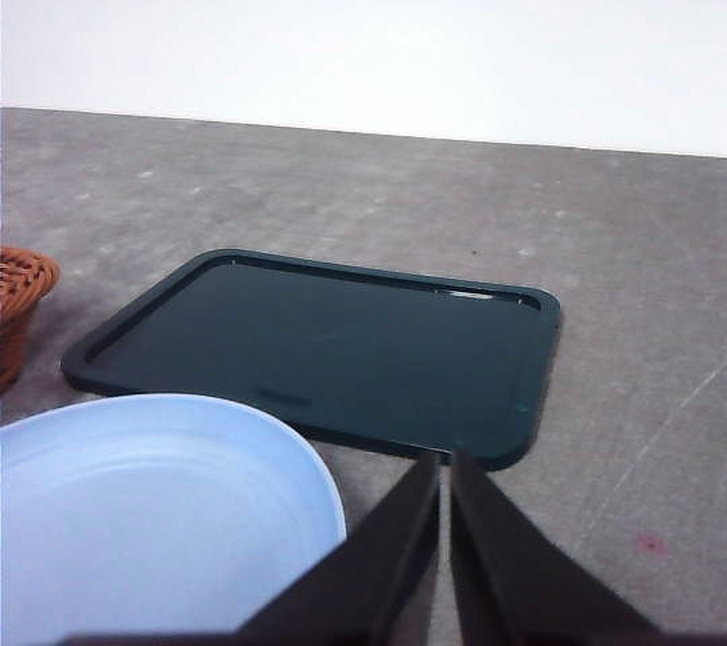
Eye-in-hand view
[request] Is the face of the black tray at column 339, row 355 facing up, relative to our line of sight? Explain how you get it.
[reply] Normal (right, down, forward): x=-0.07, y=-0.84, z=-0.54
Result: Yes.
